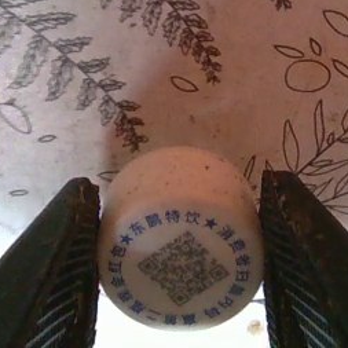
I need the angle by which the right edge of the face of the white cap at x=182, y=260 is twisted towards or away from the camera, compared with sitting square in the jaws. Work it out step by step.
Normal (right, down, forward): x=0.01, y=0.55, z=-0.84
Line between the fingertips: x=1.00, y=-0.01, z=-0.01
Result: 0 degrees
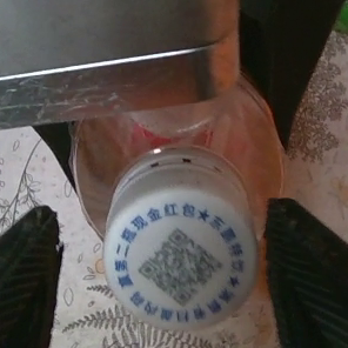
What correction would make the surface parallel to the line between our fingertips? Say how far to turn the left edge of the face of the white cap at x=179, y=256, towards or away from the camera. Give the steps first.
Normal (right, down, forward): x=0.01, y=0.36, z=-0.93
Line between the fingertips: x=1.00, y=-0.02, z=0.03
Result: turn it 1 degree towards the camera
